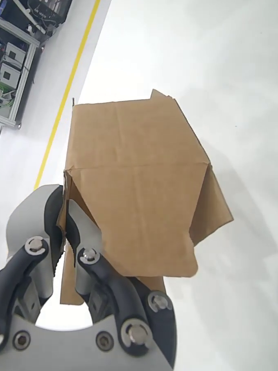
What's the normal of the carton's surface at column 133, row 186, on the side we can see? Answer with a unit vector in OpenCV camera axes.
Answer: [0.17, -0.63, -0.76]
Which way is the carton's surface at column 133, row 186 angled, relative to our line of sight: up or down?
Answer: Up
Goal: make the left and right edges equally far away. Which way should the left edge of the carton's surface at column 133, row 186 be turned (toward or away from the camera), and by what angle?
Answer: Turn it away from the camera by 11°
